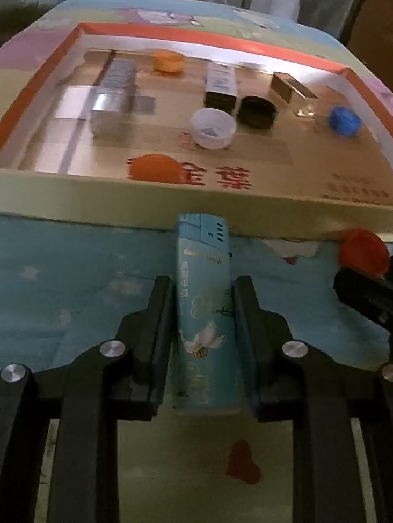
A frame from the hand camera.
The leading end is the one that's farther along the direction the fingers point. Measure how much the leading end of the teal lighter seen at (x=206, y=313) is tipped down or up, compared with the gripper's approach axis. 32 deg up
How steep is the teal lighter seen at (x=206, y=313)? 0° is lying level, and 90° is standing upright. 1 deg
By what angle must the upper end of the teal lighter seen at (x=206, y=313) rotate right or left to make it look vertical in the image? Turn it 2 deg right
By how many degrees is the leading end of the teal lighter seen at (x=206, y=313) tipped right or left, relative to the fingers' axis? 2 deg left
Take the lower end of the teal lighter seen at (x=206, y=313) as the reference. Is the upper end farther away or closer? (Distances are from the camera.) Farther away
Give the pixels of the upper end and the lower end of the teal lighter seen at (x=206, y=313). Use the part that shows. (x=202, y=213) and (x=210, y=412)
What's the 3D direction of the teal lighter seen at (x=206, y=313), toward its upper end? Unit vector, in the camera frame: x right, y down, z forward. x=-0.02, y=-0.85, z=0.53
